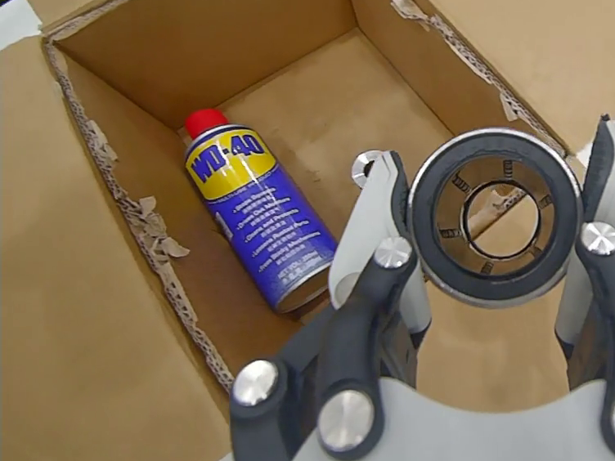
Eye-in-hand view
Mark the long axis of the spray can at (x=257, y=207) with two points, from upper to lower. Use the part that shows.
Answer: (x=200, y=109) and (x=312, y=298)
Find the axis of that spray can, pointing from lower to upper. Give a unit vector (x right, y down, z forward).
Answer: (-0.49, -0.81, 0.33)
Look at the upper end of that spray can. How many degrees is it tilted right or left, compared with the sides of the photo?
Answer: 31° left
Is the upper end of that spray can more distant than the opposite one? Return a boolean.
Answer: true
